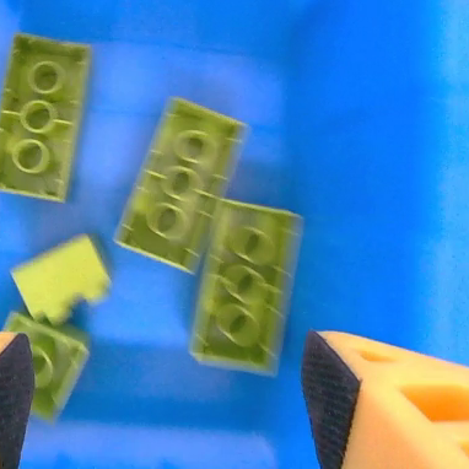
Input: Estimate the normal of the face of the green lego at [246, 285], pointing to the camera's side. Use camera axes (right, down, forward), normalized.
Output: [0.10, 0.04, -0.99]
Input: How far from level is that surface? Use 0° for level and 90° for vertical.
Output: 6°
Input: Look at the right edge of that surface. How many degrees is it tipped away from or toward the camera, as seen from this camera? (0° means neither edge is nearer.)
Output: Away by 7°
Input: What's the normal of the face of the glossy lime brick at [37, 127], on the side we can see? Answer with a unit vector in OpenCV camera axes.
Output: [0.20, 0.04, -0.98]
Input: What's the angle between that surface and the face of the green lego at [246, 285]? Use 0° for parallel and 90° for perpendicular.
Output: 6°
